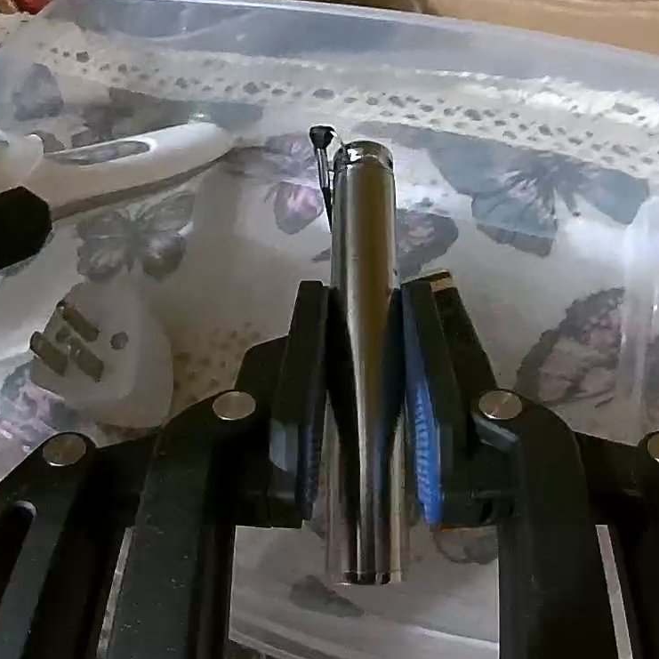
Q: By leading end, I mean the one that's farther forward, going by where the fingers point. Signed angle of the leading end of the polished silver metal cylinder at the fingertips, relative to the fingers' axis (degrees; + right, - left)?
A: -1
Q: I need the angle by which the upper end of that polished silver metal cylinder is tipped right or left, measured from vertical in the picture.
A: Left by 1°
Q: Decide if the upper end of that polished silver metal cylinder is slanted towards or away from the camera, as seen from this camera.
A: Away from the camera
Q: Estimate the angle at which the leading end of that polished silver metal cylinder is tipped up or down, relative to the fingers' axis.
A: Up by 36°
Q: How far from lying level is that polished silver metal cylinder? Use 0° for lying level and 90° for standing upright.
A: 4°
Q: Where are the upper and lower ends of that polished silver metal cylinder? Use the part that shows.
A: (360,141) and (371,584)
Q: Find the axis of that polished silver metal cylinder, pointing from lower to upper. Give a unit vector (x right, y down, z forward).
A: x=0.01, y=-0.93, z=0.37
